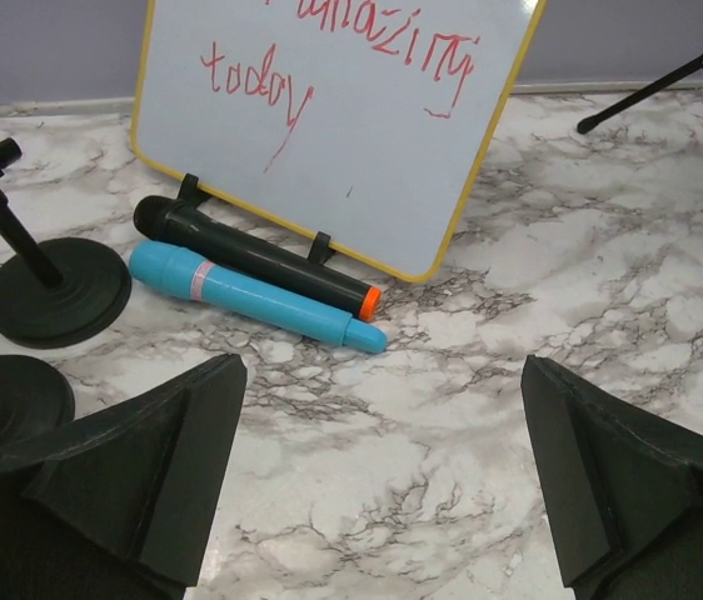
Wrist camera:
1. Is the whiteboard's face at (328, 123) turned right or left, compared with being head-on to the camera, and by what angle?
24 degrees left
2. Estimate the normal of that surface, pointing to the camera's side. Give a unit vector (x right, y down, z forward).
(-0.37, 0.26, -0.89)
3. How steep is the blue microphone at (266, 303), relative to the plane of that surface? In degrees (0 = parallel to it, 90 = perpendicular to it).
11 degrees
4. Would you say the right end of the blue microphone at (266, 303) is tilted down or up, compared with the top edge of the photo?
down
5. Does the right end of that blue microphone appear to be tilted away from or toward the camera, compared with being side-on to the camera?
toward
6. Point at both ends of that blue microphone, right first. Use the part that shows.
(386, 344) and (130, 256)
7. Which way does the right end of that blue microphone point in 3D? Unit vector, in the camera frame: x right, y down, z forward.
(0.94, 0.32, -0.09)
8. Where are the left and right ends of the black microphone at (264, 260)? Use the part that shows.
(137, 206) and (376, 307)
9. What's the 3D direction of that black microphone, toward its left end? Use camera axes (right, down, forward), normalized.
(-0.91, -0.39, 0.13)
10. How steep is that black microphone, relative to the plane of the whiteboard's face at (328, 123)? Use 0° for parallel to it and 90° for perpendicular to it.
7 degrees
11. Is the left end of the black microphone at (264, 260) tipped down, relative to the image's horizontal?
no
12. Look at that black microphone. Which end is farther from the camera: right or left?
left
